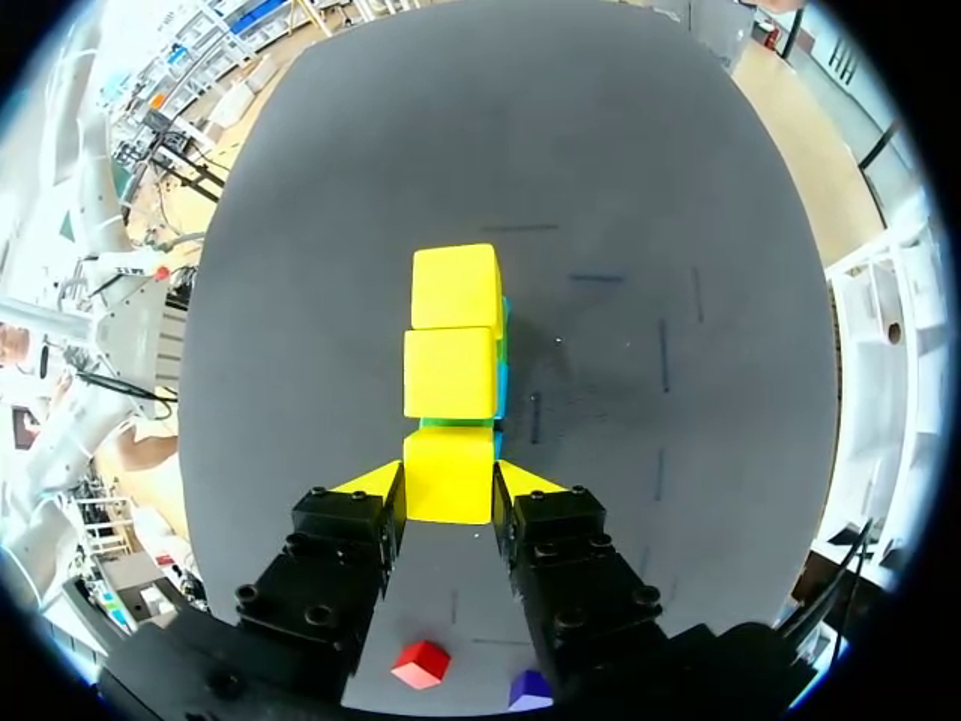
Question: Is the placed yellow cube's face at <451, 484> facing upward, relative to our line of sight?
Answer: no

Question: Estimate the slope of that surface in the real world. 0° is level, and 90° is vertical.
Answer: 14°

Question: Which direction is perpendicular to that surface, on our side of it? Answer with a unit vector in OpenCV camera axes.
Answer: (0.00, 0.08, -1.00)

